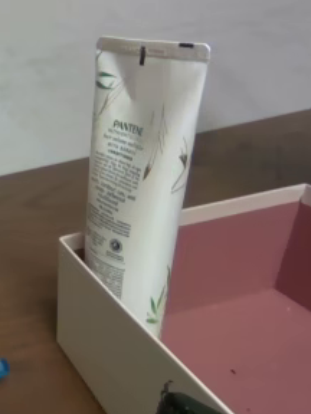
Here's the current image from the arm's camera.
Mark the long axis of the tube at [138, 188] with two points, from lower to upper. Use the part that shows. [126, 331] and [150, 32]
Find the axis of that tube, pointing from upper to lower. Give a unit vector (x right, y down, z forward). x=-0.06, y=0.95, z=0.30
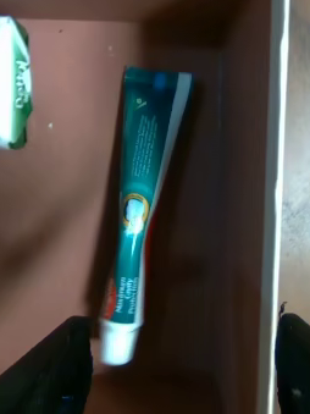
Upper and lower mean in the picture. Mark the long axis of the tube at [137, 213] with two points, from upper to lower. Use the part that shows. [160, 68] and [114, 365]
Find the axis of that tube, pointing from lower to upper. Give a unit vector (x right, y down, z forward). x=0.15, y=-0.99, z=-0.06
